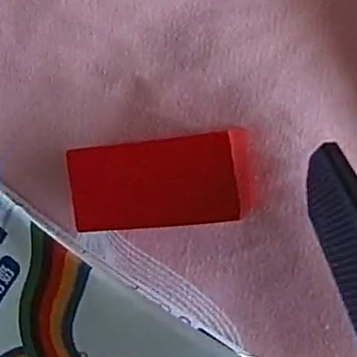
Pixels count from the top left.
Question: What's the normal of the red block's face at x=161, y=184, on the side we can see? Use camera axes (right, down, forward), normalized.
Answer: (-0.19, 0.10, -0.98)

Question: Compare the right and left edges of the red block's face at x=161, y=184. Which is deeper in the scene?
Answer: The left edge.

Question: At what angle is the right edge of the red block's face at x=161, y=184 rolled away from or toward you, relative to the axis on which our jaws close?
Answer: Toward me by 14 degrees.

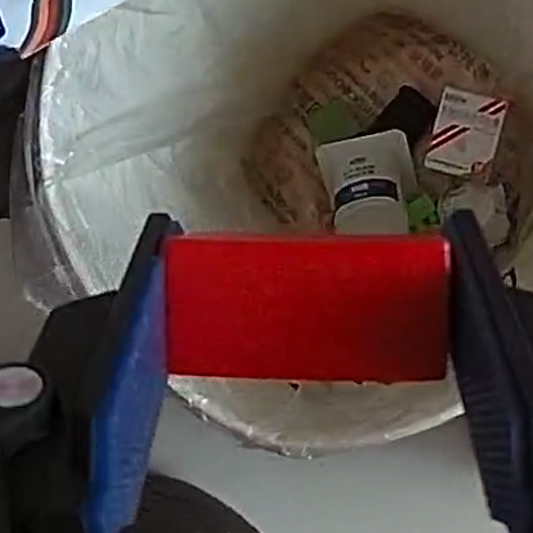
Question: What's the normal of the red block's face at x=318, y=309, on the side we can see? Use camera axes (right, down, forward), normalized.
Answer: (-0.09, 0.25, -0.96)

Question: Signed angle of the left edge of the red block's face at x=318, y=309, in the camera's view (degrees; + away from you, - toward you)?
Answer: 2

